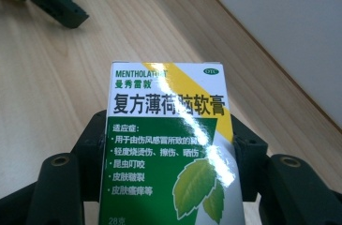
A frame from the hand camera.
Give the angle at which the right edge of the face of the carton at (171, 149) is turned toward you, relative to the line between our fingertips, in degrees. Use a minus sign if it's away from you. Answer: 2
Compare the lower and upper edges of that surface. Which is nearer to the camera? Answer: Lower
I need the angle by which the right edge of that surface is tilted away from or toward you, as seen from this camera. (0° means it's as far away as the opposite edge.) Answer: 7° away
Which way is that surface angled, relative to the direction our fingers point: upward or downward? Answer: Up
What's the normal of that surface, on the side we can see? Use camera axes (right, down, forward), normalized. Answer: x=0.11, y=-0.32, z=-0.94
